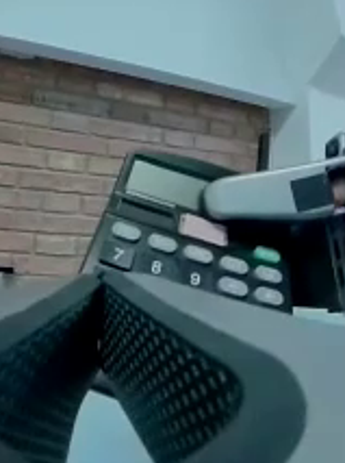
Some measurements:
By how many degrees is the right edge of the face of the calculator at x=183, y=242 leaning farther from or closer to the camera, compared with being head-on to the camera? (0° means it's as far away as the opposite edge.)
Farther by 21 degrees.
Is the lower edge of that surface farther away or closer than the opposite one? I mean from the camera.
Closer.
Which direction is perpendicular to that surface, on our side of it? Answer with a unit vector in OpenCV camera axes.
(0.31, -0.45, -0.84)
